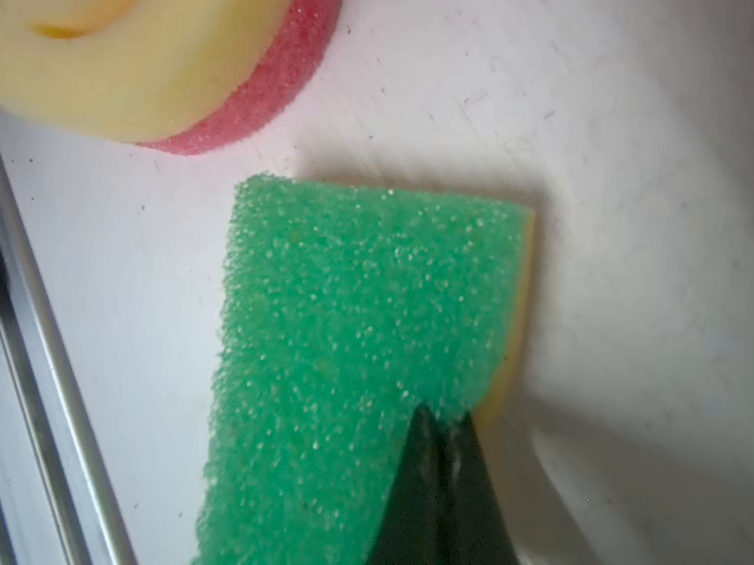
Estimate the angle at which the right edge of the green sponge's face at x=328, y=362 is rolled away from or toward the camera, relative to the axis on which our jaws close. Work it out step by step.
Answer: Normal (right, down, forward): x=-0.34, y=0.07, z=-0.94
Line between the fingertips: x=0.99, y=0.01, z=-0.14
Result: 12 deg toward the camera.
